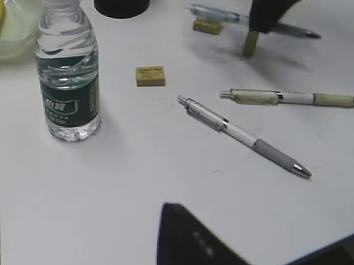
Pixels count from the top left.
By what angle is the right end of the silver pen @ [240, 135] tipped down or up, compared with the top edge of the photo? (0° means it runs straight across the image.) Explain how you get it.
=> Ends: right [310, 176]; left [177, 98]
Result: 30° down
